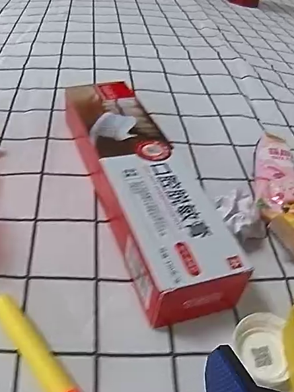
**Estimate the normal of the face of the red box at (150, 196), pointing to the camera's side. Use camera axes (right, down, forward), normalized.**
x=0.11, y=-0.75, z=-0.65

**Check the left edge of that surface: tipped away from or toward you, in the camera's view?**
Toward me.

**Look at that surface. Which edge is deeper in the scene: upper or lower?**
The upper edge.

